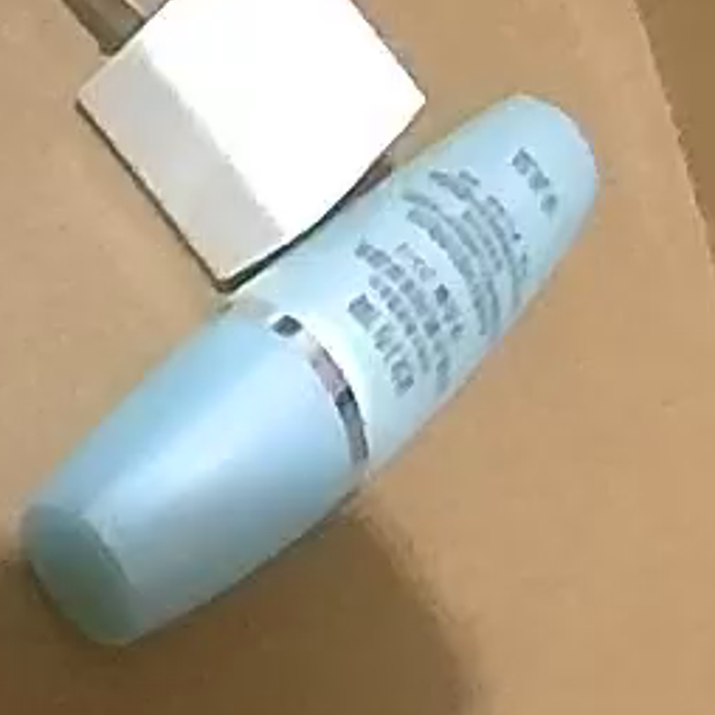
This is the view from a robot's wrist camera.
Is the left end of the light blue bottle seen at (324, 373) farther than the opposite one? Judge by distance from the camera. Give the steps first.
Ends: left (54, 602); right (573, 124)
Axis, right to left (right, down, forward): x=-0.65, y=0.55, z=-0.52
Result: No

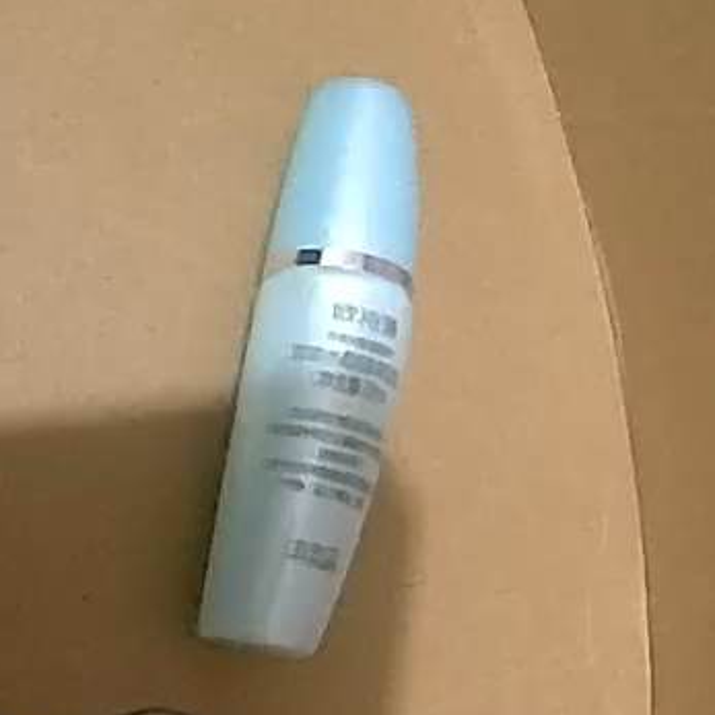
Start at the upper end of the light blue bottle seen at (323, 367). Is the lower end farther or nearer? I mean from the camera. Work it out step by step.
Ends: lower (253, 651); upper (363, 78)
Axis, upper to lower (right, down, forward): x=-0.16, y=0.96, z=-0.22
Result: Nearer

